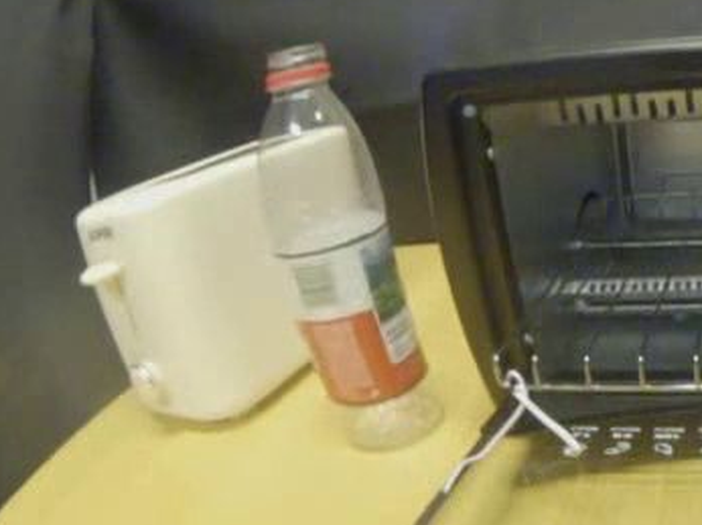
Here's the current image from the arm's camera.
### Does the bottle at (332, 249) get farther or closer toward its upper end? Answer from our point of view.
Closer.

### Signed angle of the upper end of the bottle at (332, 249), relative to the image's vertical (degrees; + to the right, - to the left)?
-15

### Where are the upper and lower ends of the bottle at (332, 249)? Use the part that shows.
(295, 46) and (404, 444)

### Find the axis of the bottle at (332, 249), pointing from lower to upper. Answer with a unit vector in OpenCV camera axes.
[-0.26, -0.93, -0.25]

